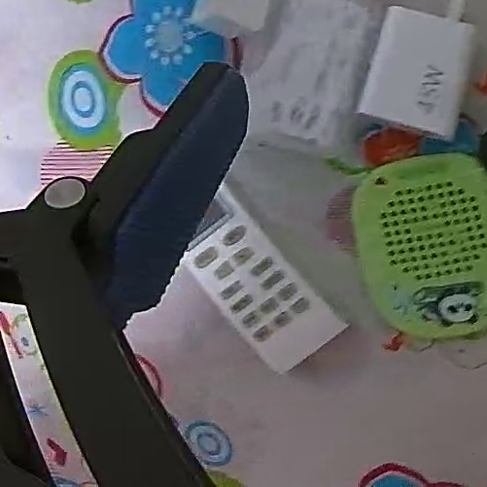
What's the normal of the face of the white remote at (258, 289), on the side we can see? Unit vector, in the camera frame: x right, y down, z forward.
[-0.30, 0.05, -0.95]
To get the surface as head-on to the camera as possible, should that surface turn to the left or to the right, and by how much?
Turn it 16 deg right.
